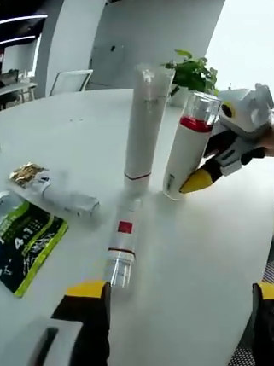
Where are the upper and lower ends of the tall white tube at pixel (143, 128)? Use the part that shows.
(154, 65) and (137, 193)
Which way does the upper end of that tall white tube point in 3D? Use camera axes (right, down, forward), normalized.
(0.06, -0.82, -0.58)
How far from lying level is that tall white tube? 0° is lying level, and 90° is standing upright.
87°
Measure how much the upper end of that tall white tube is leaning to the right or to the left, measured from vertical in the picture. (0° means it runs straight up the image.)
Right by 8°
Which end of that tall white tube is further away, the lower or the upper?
Lower
